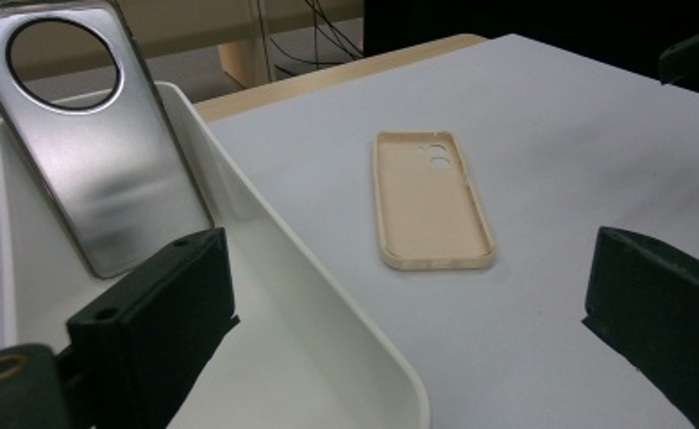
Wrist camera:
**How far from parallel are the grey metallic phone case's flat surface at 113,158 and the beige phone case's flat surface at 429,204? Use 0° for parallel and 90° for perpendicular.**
57 degrees

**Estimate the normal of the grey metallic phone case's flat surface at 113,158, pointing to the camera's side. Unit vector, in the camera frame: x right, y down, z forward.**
[0.47, 0.05, -0.88]

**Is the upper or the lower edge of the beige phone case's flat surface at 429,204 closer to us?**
lower

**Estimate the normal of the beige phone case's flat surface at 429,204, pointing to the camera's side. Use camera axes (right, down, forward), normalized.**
[0.00, -0.74, -0.67]

